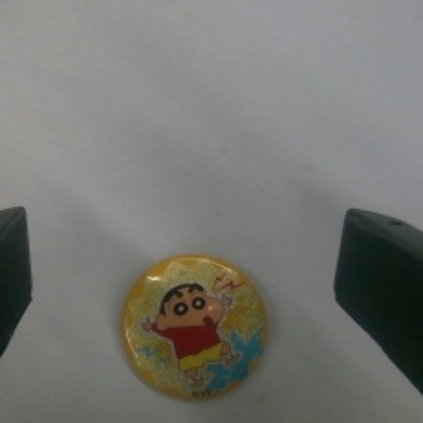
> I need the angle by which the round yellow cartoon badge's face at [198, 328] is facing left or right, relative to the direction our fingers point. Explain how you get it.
Normal (right, down, forward): (0.16, -0.04, -0.99)
Fingers: (-0.17, -0.33, 0.93)
Result: Left by 1°.
